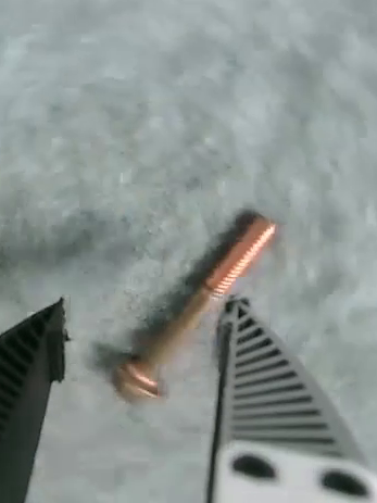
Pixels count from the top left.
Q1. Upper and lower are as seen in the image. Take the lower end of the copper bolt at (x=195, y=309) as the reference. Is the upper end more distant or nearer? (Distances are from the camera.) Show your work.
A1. Ends: upper (x=270, y=220); lower (x=122, y=396)
Axis, lower to upper (right, down, forward): [0.59, -0.77, -0.23]
Result: nearer

